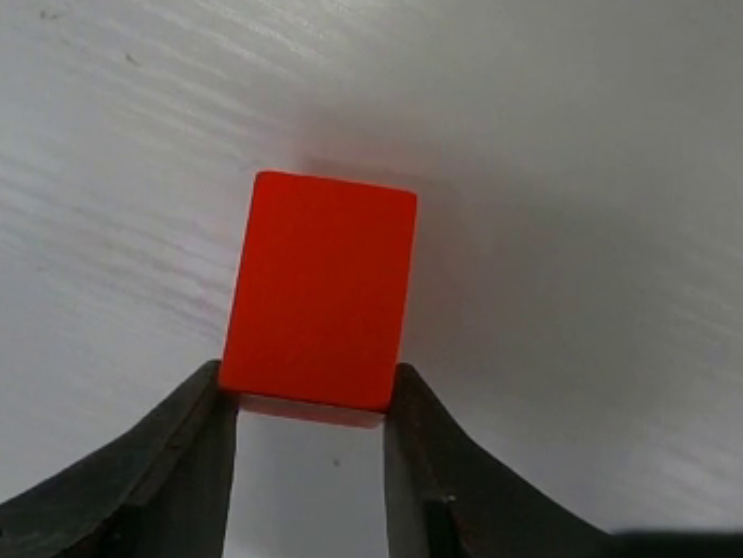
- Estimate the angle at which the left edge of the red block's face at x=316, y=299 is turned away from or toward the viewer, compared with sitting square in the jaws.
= Away from the viewer by 4 deg
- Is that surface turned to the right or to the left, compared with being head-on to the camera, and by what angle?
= To the left by 6 deg
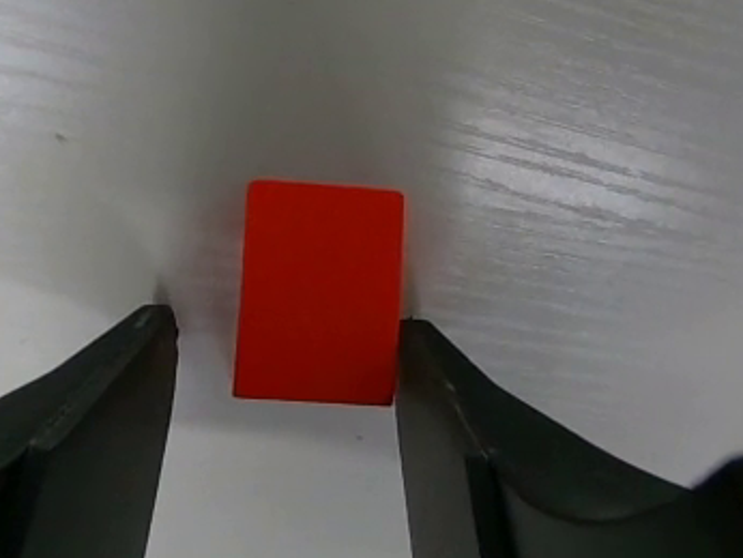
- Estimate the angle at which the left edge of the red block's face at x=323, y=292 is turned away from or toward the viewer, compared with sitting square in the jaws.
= 0 deg
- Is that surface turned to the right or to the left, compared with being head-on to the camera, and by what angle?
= 0 deg
